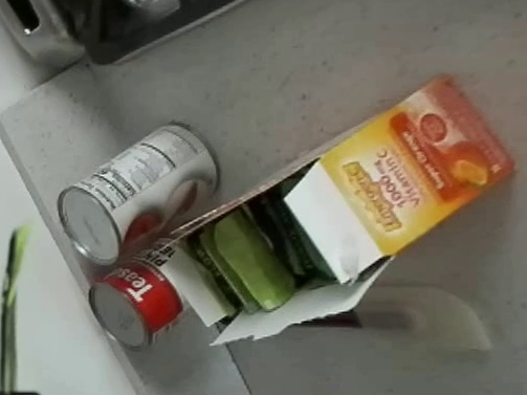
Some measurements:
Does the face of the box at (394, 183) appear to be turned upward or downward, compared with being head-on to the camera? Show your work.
Normal (right, down, forward): x=0.54, y=-0.29, z=-0.79
Result: Up.
